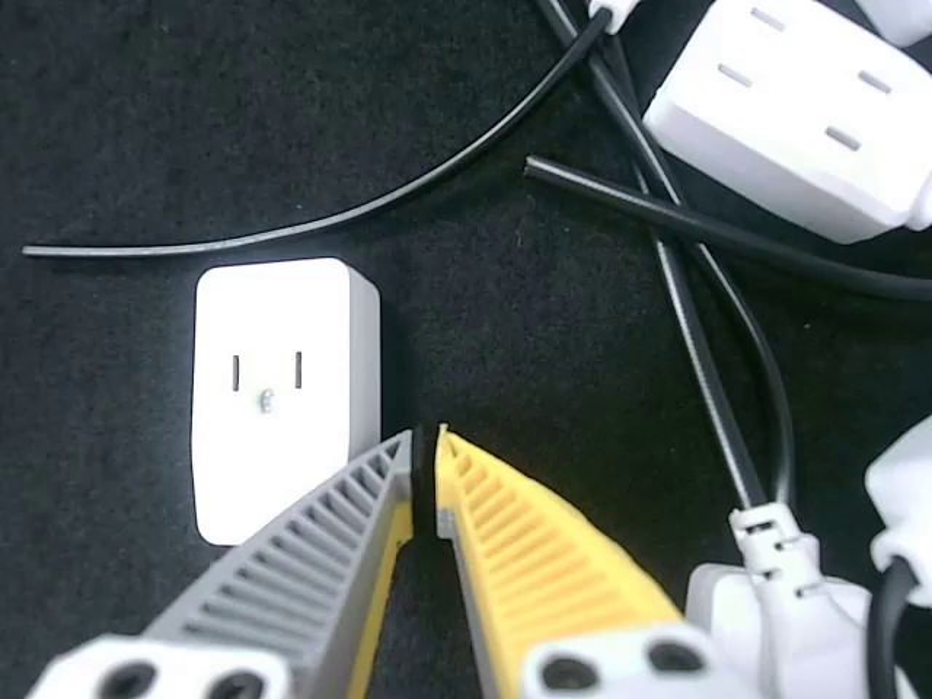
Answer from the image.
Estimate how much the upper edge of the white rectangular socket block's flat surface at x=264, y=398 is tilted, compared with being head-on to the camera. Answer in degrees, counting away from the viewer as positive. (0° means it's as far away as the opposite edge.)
2
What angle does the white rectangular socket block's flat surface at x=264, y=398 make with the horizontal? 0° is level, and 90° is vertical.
3 degrees
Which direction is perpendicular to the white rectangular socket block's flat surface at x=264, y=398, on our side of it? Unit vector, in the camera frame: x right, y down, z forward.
x=-0.04, y=-0.10, z=-0.99
